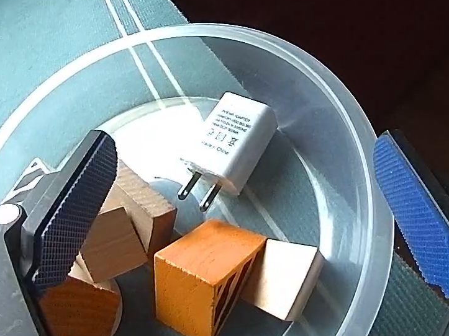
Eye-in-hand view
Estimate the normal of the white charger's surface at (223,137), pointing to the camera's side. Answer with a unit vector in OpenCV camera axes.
x=-0.28, y=-0.44, z=-0.85
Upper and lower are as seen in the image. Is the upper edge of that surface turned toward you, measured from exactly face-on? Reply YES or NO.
NO
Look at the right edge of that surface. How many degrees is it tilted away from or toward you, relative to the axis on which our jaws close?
14° toward
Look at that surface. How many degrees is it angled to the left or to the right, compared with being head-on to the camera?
19° left
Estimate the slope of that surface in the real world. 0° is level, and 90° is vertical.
3°
